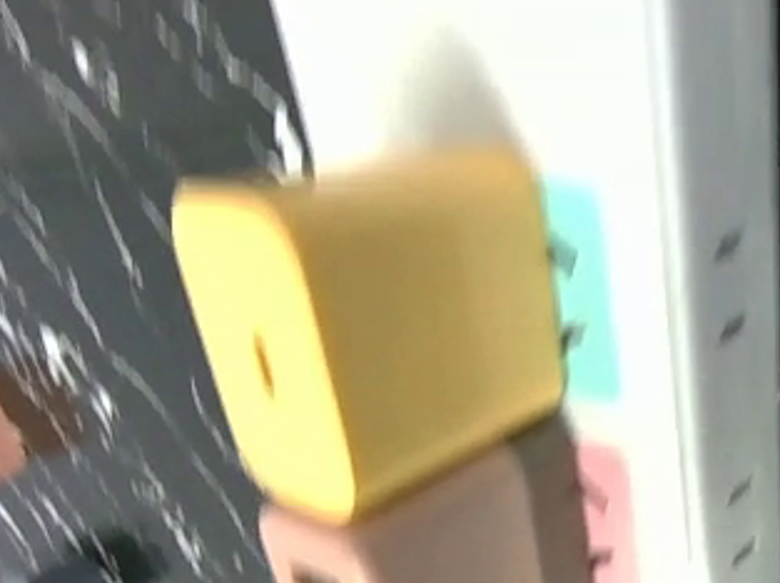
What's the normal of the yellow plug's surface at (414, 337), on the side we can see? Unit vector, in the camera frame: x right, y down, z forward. (0.59, 0.08, -0.80)
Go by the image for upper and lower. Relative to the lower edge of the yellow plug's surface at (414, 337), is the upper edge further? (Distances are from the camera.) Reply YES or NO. NO
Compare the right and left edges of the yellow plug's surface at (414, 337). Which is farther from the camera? the right edge
